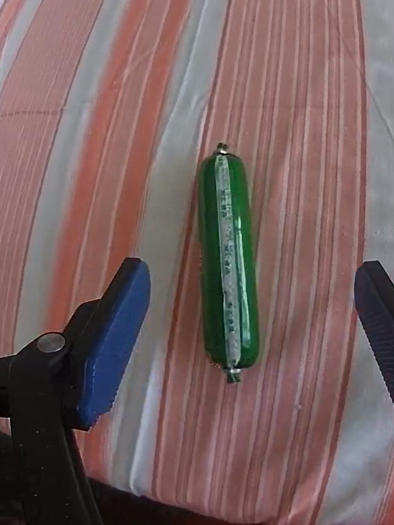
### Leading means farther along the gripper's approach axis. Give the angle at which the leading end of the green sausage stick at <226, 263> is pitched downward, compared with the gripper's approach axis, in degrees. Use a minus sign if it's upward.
-54

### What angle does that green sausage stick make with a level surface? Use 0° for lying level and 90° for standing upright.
2°.

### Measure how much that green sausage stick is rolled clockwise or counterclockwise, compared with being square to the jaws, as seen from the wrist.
CCW by 5°.

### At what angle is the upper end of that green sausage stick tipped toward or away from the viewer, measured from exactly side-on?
Away by 7°.

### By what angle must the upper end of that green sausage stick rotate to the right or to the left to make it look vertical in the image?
Turn it right by 4°.

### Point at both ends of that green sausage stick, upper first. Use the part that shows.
<220, 143> and <235, 382>

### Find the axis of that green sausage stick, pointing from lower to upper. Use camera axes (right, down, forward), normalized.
x=-0.04, y=-0.99, z=0.12

